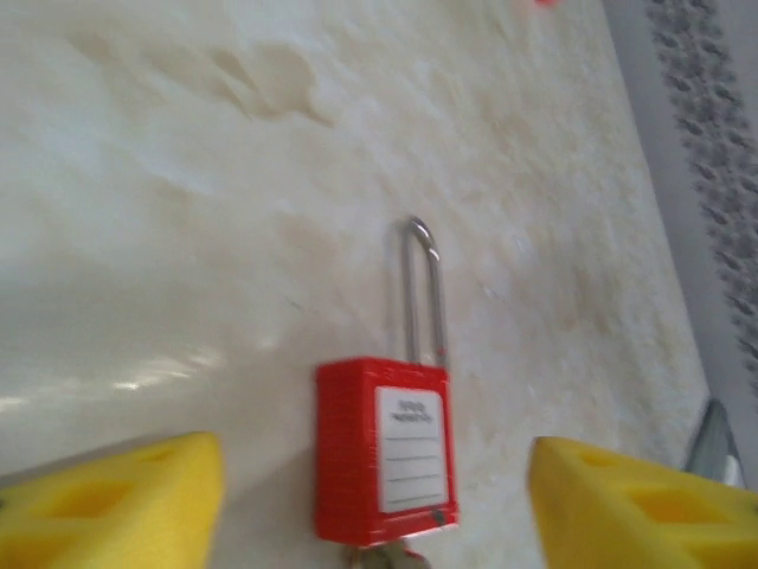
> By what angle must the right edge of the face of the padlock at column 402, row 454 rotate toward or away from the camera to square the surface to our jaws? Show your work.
Normal (right, down, forward): x=0.71, y=-0.24, z=-0.66
Line between the fingertips: x=1.00, y=0.01, z=0.01
Result: turn it toward the camera by 45 deg
